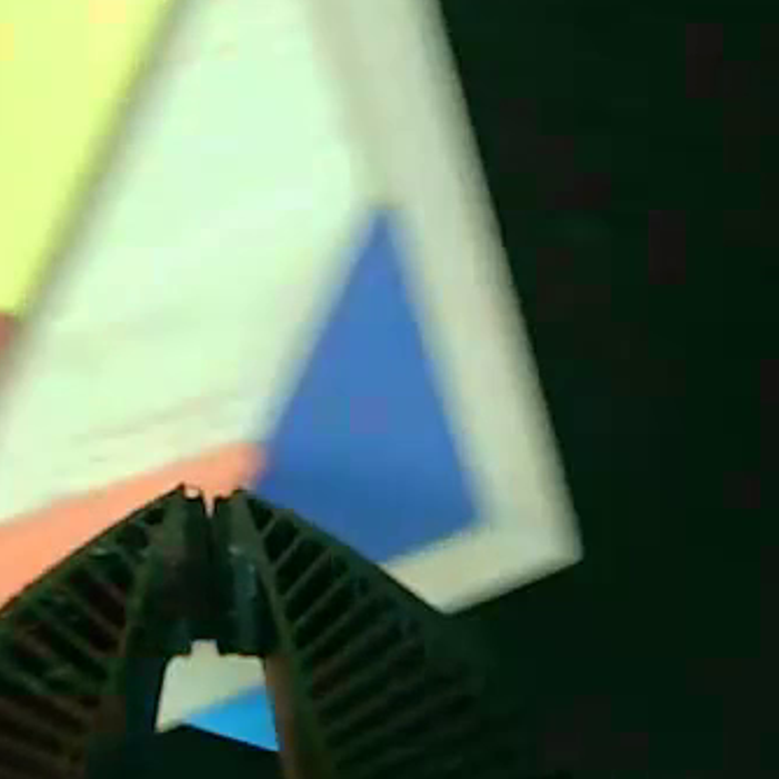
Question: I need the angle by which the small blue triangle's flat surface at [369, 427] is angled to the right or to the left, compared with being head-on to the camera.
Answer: To the right by 13 degrees.

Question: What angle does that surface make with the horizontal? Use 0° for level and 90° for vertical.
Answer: 1 degree.

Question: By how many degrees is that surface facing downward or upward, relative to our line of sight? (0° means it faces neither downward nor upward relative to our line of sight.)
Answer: Downward by 16 degrees.

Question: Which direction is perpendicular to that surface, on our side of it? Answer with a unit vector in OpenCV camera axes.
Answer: (0.24, 0.23, -0.94)

